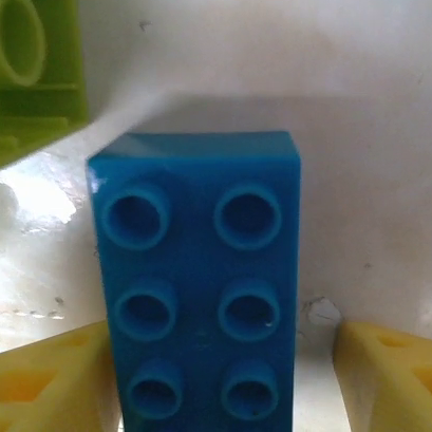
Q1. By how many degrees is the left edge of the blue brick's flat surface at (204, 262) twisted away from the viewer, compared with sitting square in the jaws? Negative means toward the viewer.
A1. -1

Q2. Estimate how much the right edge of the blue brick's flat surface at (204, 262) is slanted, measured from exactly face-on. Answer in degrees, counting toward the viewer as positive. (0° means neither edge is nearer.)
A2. 3

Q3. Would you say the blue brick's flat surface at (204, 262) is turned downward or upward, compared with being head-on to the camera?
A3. downward

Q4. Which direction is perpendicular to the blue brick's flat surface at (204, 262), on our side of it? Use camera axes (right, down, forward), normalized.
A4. x=-0.02, y=0.39, z=-0.92

